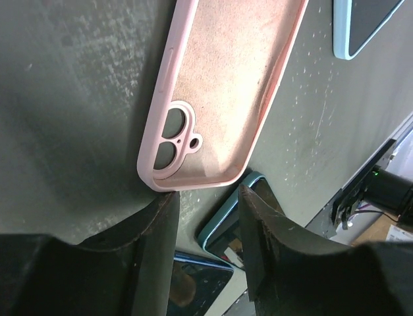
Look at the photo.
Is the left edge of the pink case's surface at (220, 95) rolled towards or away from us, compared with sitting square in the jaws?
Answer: towards us
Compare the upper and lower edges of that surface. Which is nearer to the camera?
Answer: the upper edge
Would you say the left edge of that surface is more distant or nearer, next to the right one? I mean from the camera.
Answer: nearer
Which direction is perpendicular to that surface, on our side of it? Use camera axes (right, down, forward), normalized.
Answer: (0.62, 0.41, -0.66)
